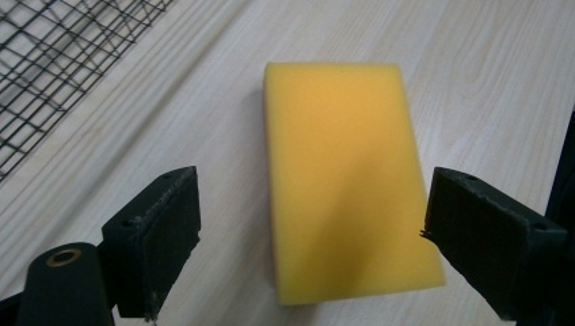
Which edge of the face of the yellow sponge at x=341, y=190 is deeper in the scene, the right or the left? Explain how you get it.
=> Normal (right, down, forward): [0.12, -0.26, -0.96]
Result: Right.
